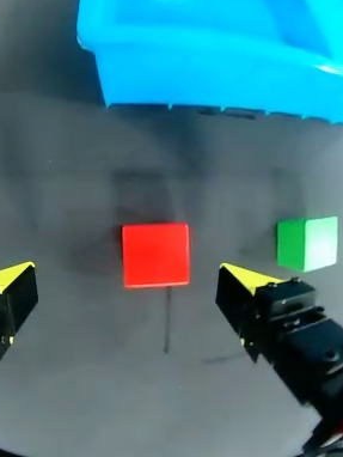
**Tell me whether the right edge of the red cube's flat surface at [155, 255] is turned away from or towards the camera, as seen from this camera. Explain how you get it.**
Normal (right, down, forward): x=0.22, y=0.03, z=-0.98
Result: Away from the camera

